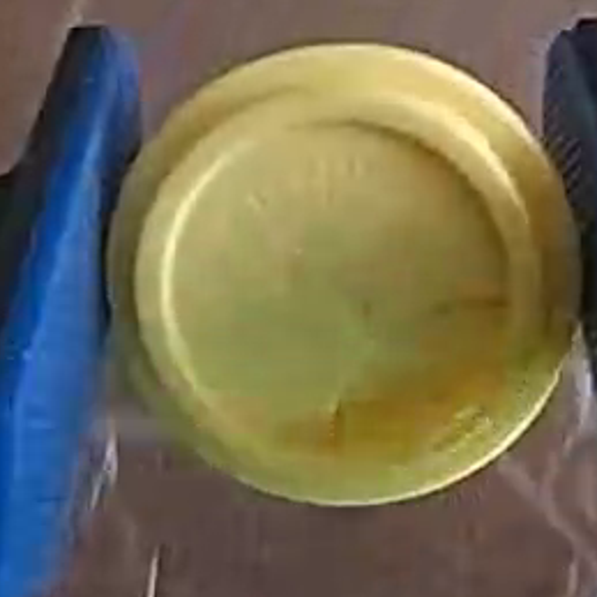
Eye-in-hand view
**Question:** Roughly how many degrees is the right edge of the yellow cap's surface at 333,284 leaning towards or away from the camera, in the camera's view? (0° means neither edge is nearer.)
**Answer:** towards by 5 degrees

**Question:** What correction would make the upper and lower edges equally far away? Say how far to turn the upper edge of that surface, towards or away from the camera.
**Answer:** turn it away from the camera by 8 degrees

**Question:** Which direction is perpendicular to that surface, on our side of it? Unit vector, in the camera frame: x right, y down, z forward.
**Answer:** x=-0.10, y=0.15, z=-0.98

